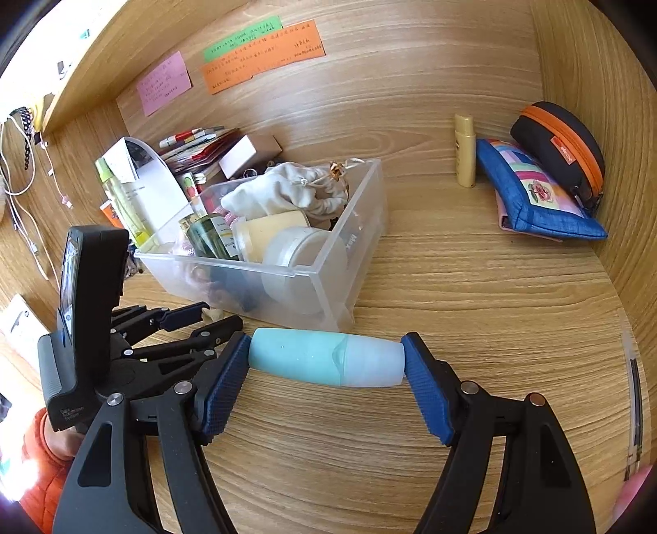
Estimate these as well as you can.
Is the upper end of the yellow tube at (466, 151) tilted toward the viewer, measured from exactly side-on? Yes
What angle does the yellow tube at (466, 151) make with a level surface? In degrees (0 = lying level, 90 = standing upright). 88°
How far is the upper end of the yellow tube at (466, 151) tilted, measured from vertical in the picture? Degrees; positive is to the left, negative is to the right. 1
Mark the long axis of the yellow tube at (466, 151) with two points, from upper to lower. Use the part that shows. (464, 114) and (466, 187)
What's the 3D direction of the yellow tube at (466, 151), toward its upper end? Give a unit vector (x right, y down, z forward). [-0.25, -0.71, -0.66]
